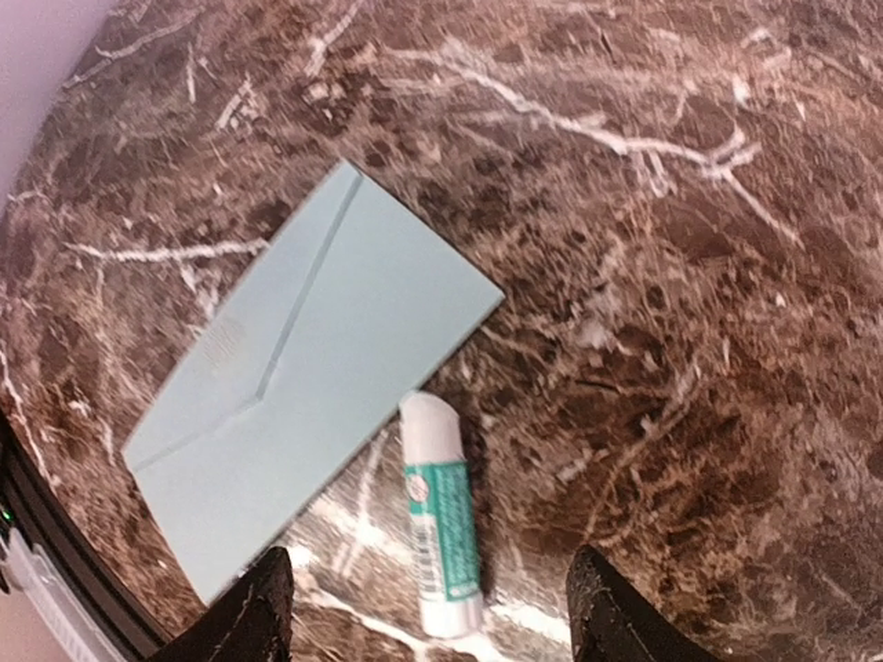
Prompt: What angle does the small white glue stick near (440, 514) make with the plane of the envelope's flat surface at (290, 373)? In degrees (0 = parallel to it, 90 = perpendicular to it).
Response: 2°.

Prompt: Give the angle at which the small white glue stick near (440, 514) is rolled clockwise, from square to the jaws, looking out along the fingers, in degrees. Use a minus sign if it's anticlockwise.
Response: -7

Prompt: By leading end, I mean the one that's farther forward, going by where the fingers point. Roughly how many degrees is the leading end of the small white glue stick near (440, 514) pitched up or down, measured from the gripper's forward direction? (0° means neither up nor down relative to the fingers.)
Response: 49° up.

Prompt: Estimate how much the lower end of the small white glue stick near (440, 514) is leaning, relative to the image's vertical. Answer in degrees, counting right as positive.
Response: 6

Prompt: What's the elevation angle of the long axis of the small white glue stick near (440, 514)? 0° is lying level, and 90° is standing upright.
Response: 2°.

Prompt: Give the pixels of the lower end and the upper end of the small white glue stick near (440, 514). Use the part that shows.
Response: (453, 638) and (428, 391)

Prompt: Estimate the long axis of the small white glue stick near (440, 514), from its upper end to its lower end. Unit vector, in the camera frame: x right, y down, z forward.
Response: [0.10, 0.96, -0.27]

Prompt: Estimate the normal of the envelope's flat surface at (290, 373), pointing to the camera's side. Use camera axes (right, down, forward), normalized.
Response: [-0.31, -0.20, -0.93]

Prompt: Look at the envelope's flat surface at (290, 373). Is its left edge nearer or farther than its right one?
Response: Farther.

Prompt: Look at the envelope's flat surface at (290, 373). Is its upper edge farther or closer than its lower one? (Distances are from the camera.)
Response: Farther.

